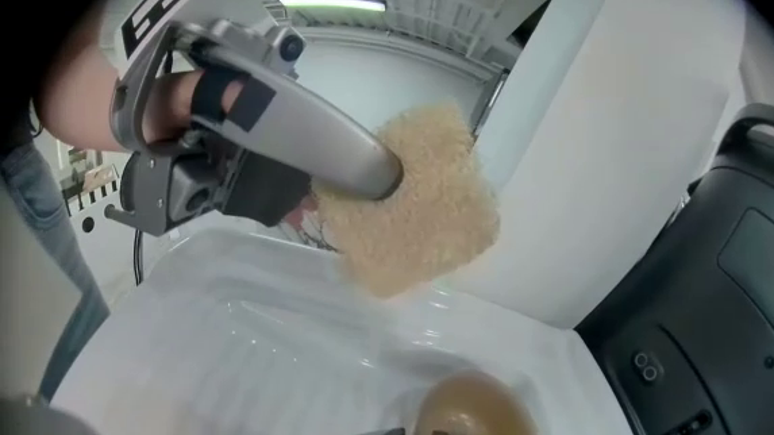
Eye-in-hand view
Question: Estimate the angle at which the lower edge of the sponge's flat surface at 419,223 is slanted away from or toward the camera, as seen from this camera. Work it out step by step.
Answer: Normal (right, down, forward): (-0.14, 0.05, -0.99)
Result: 4 degrees away.

